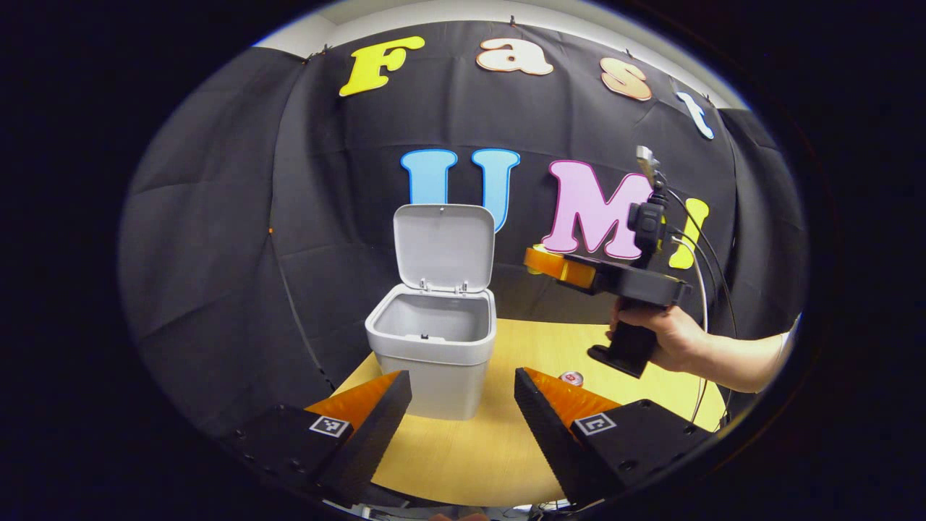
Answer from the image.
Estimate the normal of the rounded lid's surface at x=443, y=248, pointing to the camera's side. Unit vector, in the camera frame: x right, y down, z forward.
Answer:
(-0.10, 0.40, -0.91)
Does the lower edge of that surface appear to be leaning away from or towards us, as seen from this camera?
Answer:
away from us
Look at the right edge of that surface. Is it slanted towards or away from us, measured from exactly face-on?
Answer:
towards us
